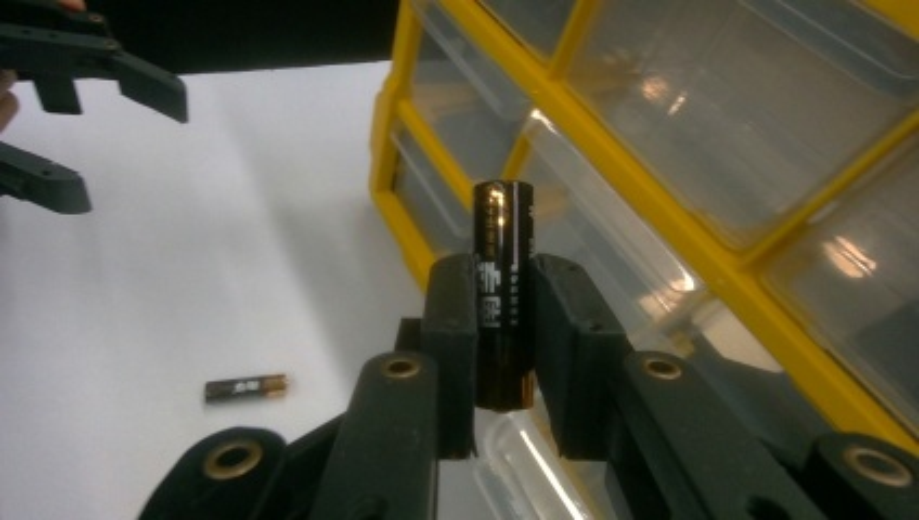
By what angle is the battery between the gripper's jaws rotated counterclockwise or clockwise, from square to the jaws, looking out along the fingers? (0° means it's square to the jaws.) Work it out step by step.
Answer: Ends: upper (500, 180); lower (510, 410)
Axis, lower to upper (right, down, forward): x=-0.04, y=-1.00, z=0.06
Fingers: x=-0.01, y=-0.31, z=0.95
Result: CCW by 2 degrees
